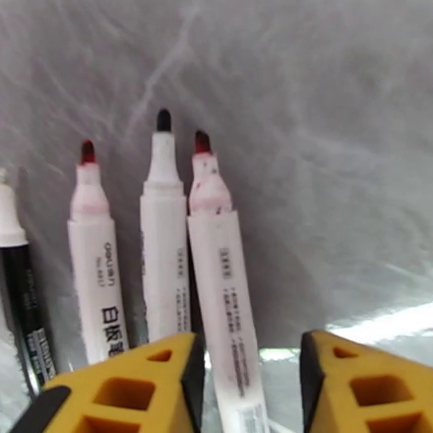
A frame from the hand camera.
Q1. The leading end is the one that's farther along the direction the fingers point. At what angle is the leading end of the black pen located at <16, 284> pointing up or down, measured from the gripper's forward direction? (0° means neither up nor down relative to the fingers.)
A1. 57 deg up

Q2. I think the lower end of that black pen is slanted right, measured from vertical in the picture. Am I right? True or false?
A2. true

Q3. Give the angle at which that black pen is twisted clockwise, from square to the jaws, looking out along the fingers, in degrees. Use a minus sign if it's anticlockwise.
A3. -8

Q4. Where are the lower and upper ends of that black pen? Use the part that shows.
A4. <45, 395> and <2, 168>

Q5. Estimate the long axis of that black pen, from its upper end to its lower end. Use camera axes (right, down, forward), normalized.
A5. [0.11, 0.99, 0.07]

